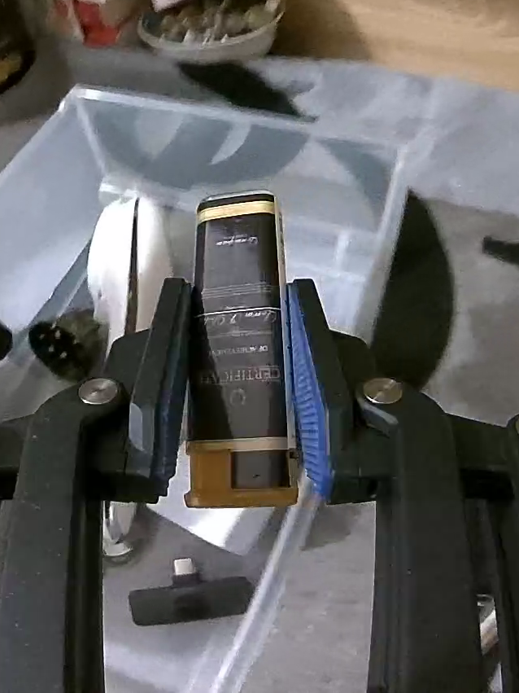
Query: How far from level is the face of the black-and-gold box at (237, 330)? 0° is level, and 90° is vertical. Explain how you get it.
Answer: Normal (right, down, forward): [-0.15, -0.31, -0.94]
Up: [-0.08, -0.41, -0.91]
Result: 7°
